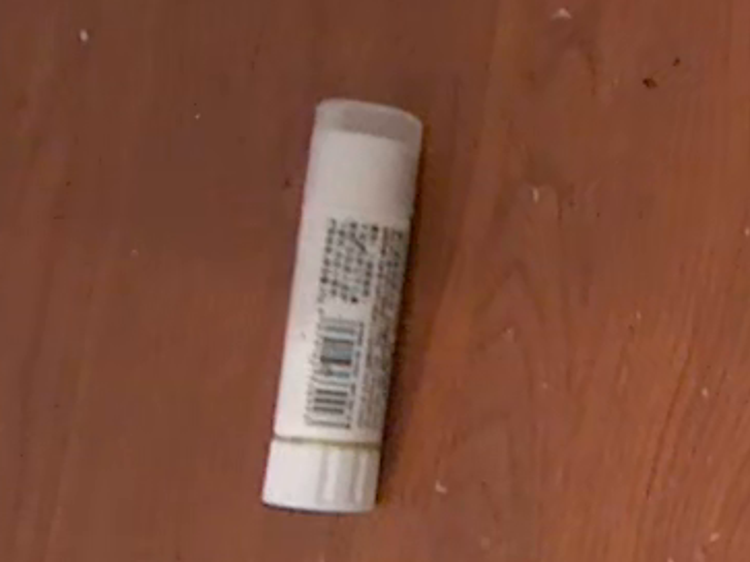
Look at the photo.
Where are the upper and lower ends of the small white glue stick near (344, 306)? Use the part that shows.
(376, 103) and (313, 512)
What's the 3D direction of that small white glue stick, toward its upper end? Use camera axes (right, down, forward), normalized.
[0.15, -0.99, 0.07]
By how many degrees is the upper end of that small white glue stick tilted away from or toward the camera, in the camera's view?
3 degrees away from the camera
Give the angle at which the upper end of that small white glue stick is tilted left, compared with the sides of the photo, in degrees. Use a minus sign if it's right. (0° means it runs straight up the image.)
-9
